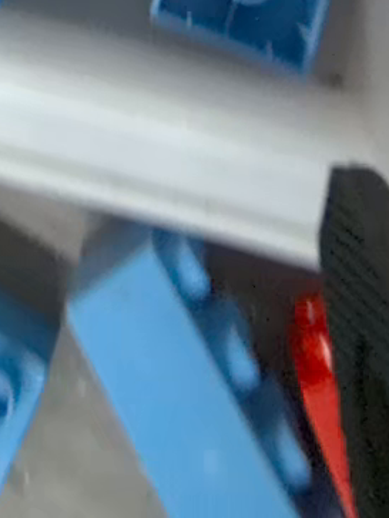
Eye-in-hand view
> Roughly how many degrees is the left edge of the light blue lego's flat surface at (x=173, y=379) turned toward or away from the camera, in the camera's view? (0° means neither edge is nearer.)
1 degree away from the camera.
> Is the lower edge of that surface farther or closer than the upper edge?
Farther.
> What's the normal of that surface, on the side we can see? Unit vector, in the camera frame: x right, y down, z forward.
x=0.00, y=0.29, z=-0.96
